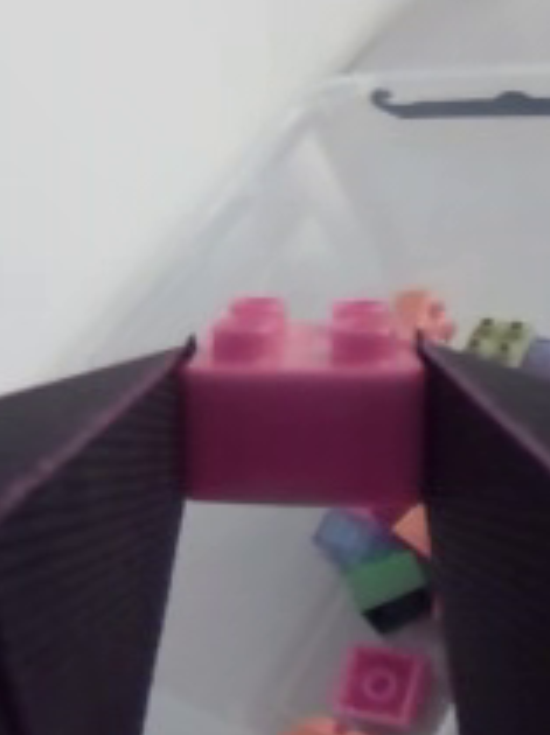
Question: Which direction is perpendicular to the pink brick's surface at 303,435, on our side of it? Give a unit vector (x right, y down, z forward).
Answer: x=-0.08, y=0.30, z=-0.95

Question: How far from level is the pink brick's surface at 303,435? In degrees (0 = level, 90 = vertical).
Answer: 61°.

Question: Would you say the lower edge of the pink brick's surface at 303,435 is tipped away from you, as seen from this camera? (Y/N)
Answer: Y

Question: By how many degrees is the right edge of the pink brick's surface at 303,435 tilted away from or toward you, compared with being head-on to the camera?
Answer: Toward me by 3°.

